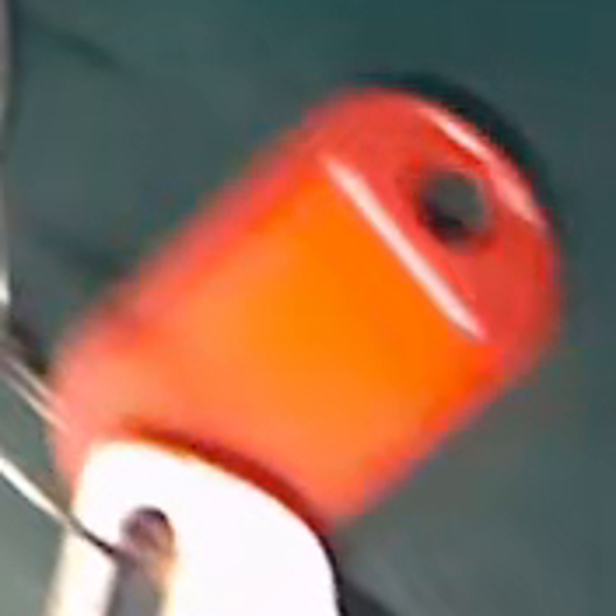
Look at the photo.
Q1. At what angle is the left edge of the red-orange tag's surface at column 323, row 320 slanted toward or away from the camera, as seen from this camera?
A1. Away from the camera by 11°.

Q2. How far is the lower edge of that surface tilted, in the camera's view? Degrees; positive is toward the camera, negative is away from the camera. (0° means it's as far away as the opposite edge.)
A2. -6

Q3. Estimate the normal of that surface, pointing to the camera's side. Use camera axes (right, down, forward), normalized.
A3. [-0.20, 0.11, -0.97]

